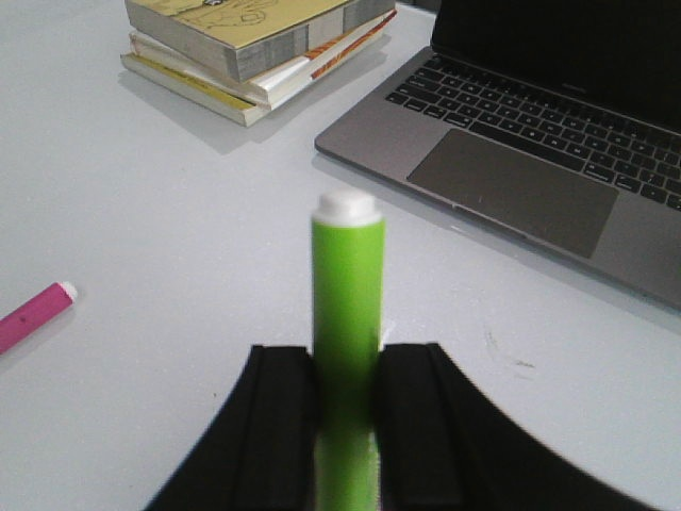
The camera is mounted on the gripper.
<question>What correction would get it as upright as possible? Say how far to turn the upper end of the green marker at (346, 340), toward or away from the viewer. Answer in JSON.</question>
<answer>{"turn": "toward", "degrees": 27}</answer>
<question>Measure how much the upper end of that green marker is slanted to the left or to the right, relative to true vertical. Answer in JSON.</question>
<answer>{"direction": "left", "degrees": 5}</answer>
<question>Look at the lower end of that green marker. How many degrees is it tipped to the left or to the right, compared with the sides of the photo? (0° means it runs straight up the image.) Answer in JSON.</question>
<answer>{"direction": "none", "degrees": 0}</answer>
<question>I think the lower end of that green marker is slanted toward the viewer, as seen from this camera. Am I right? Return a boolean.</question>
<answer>False</answer>
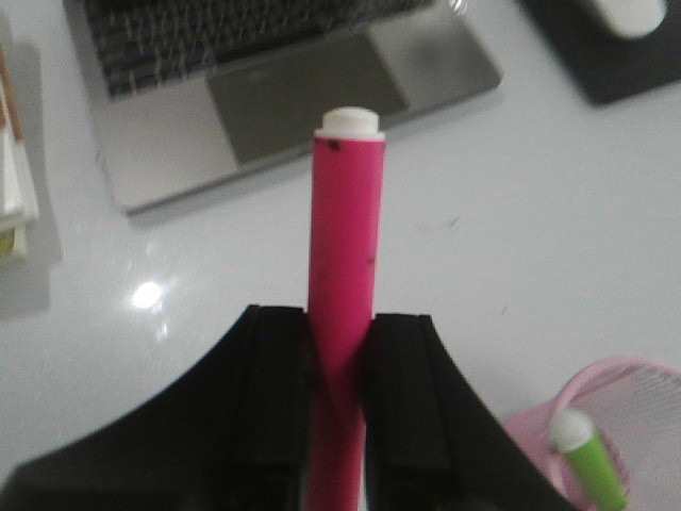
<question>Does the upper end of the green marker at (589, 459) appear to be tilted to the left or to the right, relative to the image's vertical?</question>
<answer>Left.</answer>
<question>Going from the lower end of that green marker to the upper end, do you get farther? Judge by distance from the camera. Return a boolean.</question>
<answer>False</answer>
